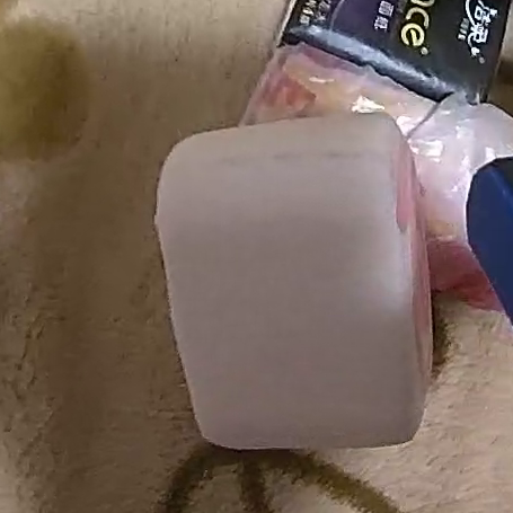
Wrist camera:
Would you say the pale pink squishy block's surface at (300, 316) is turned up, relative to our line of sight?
No

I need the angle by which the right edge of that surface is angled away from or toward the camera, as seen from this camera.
8° toward the camera

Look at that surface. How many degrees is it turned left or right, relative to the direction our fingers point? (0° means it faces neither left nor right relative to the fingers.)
17° left

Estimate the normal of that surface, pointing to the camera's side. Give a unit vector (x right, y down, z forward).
[-0.18, 0.42, -0.89]

